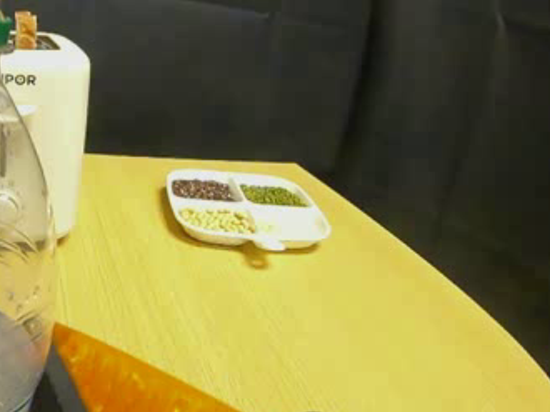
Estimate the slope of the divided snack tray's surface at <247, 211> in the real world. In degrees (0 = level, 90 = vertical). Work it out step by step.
Normal (right, down, forward): x=0.22, y=-0.89, z=-0.39
Up: x=0.24, y=-0.90, z=-0.36
Result: 2°
